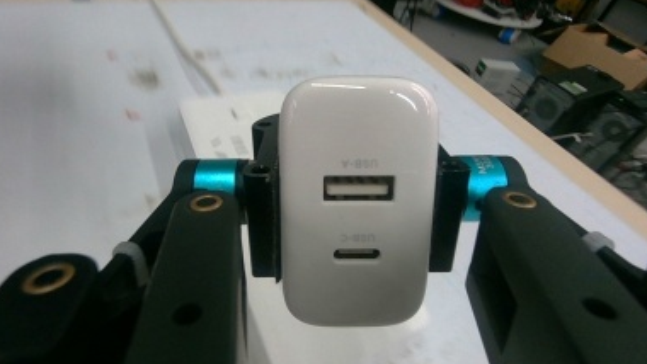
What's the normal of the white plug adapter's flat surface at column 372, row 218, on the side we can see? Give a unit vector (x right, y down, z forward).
x=0.00, y=0.25, z=-0.97
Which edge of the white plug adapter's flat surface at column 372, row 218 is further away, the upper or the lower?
Lower
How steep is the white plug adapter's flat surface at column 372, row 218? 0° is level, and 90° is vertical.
59°
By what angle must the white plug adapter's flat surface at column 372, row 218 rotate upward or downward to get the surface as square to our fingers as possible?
Turn it 6° down
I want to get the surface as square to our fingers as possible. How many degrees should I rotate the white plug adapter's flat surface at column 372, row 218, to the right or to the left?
Turn it 2° right
